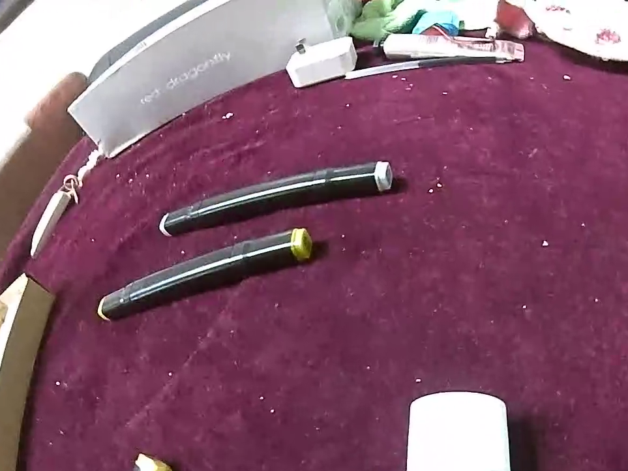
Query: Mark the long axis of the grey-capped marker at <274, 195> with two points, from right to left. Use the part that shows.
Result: <394, 176> and <159, 230>
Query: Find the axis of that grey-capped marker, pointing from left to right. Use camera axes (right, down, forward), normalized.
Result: (0.90, -0.10, -0.42)
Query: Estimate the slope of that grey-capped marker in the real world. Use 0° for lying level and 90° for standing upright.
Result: 0 degrees.
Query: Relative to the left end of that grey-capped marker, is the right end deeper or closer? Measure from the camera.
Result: Closer.
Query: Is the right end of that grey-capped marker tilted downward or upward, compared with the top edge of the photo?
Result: Up.
